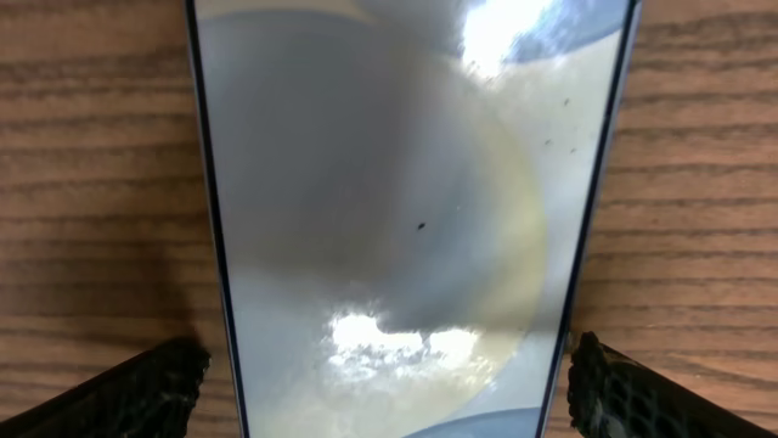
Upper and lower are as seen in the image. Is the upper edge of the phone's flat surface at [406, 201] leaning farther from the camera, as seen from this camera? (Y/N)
N

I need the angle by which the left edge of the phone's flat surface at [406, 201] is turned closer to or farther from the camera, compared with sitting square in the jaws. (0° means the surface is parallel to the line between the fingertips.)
0 degrees

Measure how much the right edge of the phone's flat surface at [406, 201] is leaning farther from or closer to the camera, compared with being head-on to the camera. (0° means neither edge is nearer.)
Farther by 2 degrees

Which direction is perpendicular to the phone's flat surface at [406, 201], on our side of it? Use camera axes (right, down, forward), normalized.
(-0.01, 0.33, -0.94)

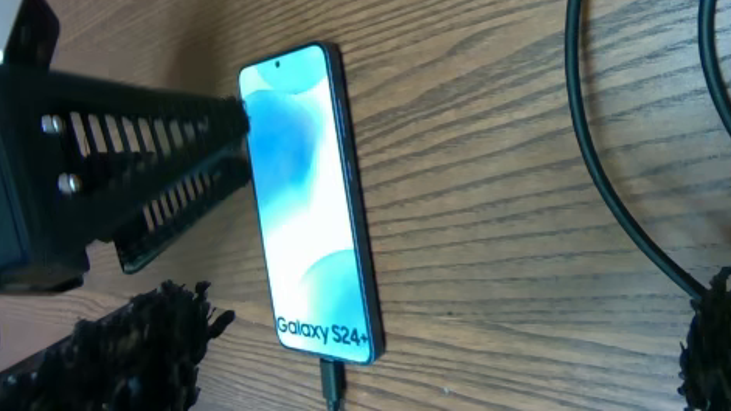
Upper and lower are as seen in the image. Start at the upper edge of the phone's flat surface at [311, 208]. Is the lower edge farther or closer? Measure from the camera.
Farther

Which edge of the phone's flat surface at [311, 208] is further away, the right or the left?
Left

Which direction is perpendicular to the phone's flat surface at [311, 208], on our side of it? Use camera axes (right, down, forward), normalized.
(-0.68, 0.20, -0.70)

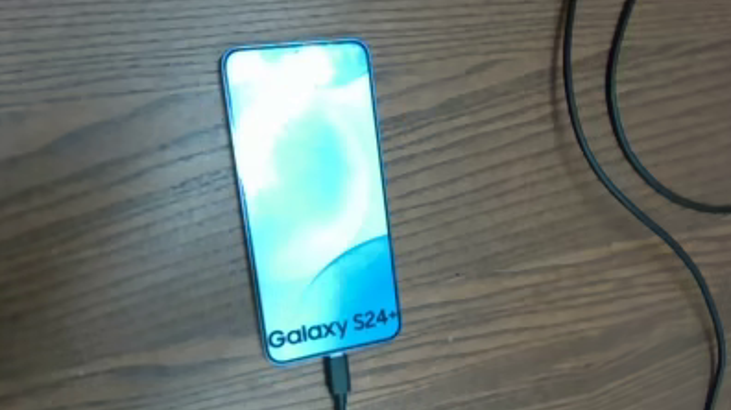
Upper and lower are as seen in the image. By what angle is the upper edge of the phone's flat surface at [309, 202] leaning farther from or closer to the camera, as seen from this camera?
Closer by 1 degree

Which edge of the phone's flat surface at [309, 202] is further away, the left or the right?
Right

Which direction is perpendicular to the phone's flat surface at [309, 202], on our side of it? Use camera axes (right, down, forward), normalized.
(0.32, 0.02, -0.95)

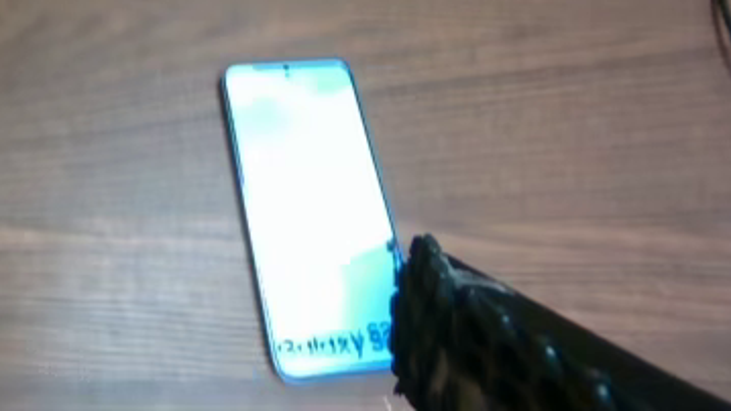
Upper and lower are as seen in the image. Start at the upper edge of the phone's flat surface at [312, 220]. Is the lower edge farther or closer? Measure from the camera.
Closer

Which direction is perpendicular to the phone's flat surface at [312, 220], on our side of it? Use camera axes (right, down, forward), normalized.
(0.40, -0.22, -0.89)

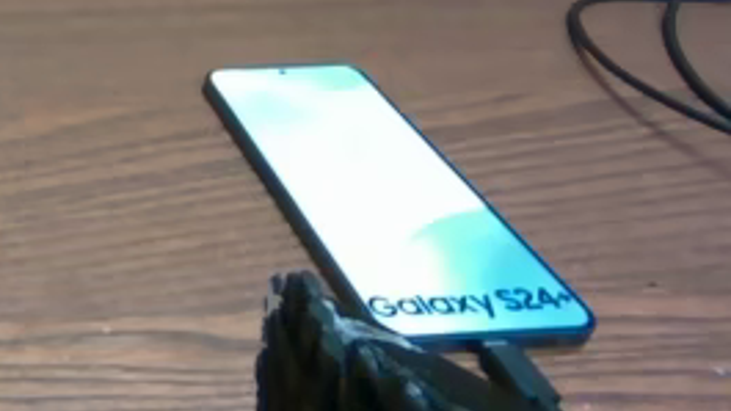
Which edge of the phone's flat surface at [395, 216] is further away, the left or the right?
Right

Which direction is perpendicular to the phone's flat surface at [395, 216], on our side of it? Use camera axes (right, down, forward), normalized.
(0.27, -0.75, -0.60)

